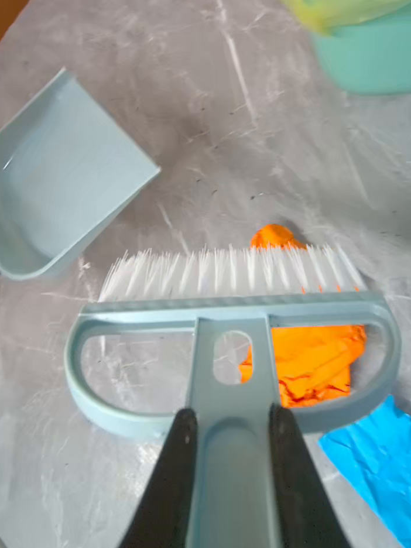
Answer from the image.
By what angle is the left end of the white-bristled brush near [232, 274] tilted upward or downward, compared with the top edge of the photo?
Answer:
downward by 3 deg
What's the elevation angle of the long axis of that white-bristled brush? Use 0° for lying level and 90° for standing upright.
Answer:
23 deg
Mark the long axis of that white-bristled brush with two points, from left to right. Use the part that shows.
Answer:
[99, 281] and [363, 266]
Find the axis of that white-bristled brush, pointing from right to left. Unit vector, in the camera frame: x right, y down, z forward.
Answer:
(-1.00, 0.04, 0.02)
